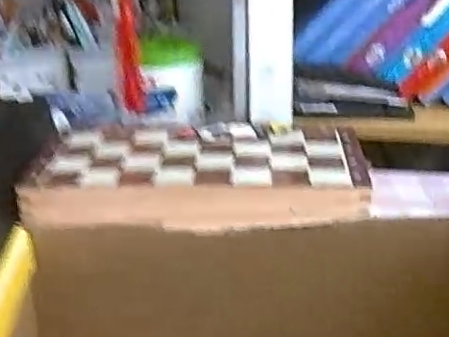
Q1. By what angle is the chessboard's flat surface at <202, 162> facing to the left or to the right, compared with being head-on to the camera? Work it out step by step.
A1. Normal (right, down, forward): x=-0.02, y=-0.91, z=-0.41
Result: 5° left.

